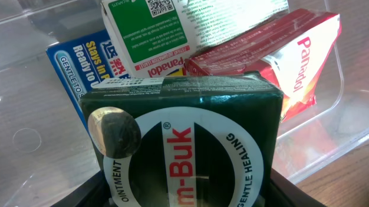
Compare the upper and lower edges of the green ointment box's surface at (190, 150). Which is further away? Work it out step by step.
Normal (right, down, forward): [0.02, 0.36, -0.93]
Result: lower
